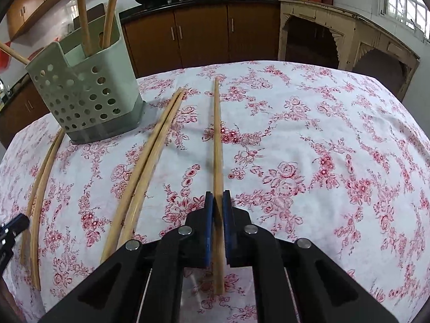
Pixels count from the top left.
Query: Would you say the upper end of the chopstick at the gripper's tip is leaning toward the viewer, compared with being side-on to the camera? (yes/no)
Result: No.
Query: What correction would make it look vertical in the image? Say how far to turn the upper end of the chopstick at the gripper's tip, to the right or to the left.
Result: Turn it right by 1°.
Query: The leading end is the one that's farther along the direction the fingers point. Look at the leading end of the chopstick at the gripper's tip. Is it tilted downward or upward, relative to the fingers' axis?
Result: Up.
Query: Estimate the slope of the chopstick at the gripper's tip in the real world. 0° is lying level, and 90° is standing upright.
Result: 1°.
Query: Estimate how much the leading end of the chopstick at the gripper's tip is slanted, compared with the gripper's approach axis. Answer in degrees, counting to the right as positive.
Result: -1
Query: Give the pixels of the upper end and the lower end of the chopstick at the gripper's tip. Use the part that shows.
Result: (x=216, y=77) and (x=219, y=294)
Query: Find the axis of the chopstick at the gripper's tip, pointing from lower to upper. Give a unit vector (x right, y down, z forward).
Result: x=0.00, y=-0.80, z=0.60
